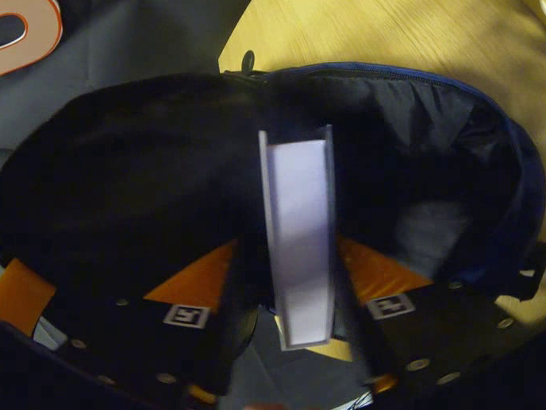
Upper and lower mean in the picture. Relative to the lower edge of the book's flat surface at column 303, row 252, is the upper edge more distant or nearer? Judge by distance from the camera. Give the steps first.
Normal (right, down, forward): [0.03, 0.25, -0.97]
Result: Nearer
